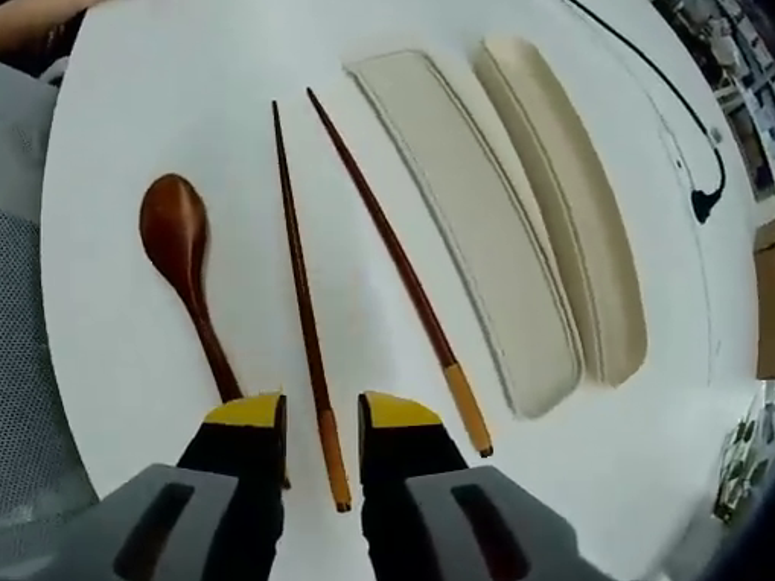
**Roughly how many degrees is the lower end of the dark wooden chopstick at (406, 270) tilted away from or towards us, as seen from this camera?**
3 deg towards us

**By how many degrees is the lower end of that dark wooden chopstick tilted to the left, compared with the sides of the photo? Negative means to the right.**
-26

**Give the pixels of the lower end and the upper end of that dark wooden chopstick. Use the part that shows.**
(486, 457) and (305, 90)

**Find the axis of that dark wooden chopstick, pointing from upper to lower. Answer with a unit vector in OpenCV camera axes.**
x=0.44, y=0.90, z=0.00

